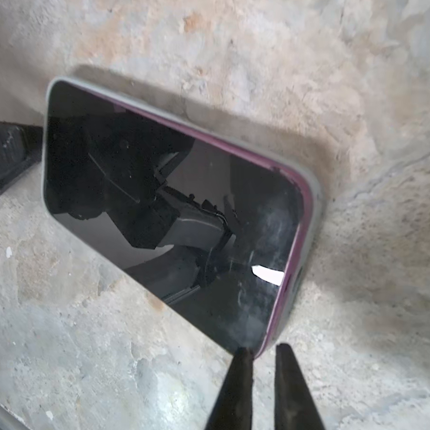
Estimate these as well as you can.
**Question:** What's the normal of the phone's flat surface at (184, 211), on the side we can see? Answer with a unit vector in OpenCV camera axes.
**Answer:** x=-0.59, y=0.21, z=-0.78

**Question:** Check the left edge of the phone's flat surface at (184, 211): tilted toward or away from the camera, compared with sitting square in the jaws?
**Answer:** Away from the camera.

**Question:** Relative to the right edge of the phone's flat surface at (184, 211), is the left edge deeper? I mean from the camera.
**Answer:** Yes.

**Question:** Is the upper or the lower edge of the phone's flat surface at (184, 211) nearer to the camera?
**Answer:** The upper edge.

